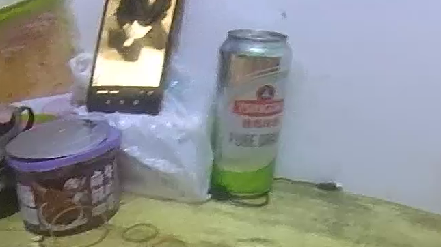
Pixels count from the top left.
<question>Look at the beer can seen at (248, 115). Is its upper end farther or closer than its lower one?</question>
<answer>Closer.</answer>
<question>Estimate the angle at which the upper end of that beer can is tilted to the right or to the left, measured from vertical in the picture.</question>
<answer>6 deg to the right.</answer>
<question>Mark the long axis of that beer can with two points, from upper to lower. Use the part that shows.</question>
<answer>(258, 30) and (240, 202)</answer>
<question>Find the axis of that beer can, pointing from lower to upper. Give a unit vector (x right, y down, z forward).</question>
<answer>[0.05, -0.95, -0.30]</answer>
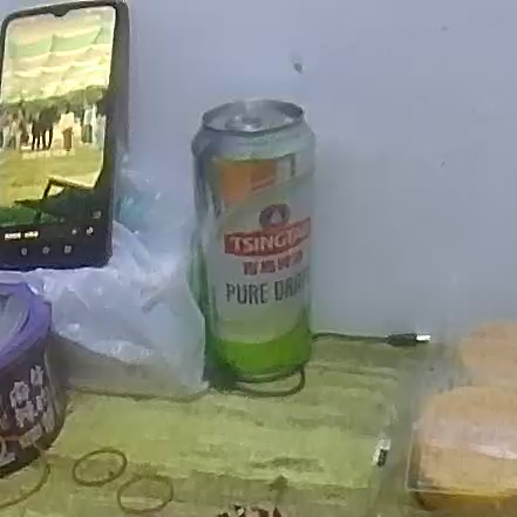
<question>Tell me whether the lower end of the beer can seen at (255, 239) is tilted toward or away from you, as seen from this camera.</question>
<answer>Away from me.</answer>
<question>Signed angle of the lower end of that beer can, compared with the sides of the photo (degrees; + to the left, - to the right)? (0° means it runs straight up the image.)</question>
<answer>-4</answer>
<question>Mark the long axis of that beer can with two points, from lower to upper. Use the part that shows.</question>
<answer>(266, 379) and (245, 100)</answer>
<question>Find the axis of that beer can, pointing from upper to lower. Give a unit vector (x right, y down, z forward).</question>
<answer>[0.08, 0.89, 0.44]</answer>
